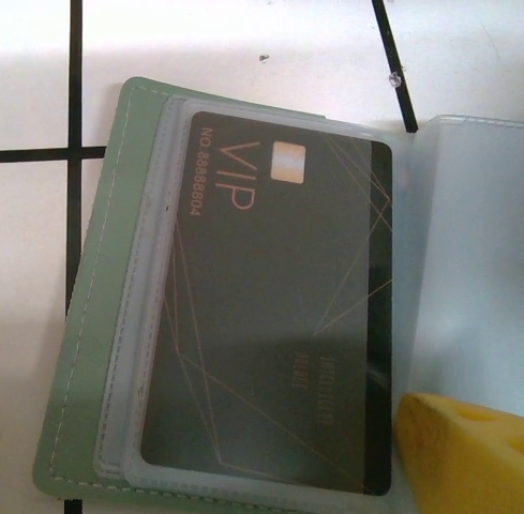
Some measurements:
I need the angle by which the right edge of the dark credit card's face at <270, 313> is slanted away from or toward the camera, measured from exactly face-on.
14° away from the camera.
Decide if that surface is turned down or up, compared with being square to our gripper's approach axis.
Up.
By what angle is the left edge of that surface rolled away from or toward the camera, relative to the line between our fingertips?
3° toward the camera.
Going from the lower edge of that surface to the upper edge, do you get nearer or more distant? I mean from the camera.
More distant.
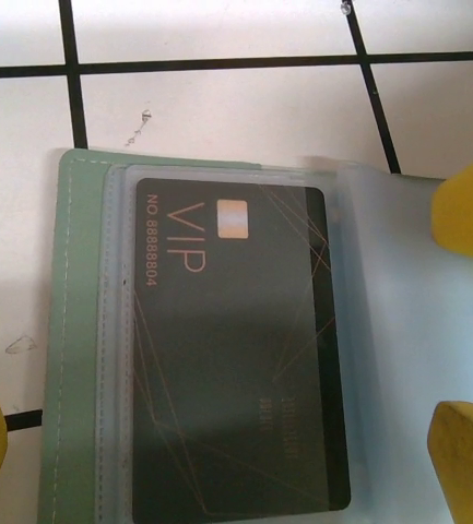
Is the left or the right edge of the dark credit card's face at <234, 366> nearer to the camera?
The left edge.
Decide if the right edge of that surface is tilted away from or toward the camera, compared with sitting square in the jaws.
Away from the camera.
